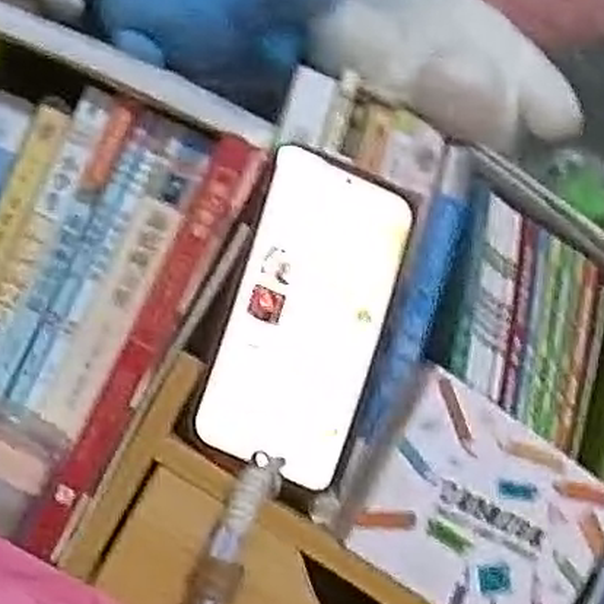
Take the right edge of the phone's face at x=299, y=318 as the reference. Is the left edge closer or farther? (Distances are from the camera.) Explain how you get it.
Normal (right, down, forward): x=0.27, y=-0.21, z=-0.94
Result: closer
